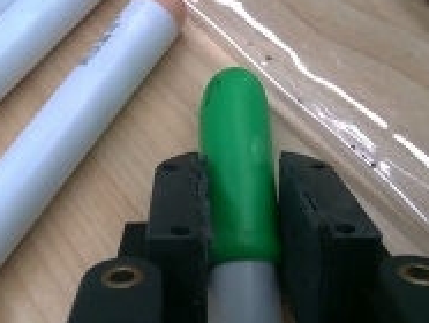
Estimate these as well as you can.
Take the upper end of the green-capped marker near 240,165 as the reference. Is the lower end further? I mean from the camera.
Nope.
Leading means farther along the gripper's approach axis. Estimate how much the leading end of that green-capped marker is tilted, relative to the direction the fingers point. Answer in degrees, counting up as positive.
42
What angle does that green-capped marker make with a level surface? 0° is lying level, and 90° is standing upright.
3°.
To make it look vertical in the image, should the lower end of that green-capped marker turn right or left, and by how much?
Turn it 3° left.
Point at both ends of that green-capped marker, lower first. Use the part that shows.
245,263 and 234,67
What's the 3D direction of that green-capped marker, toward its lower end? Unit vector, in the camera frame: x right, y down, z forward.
(0.03, 0.87, -0.50)
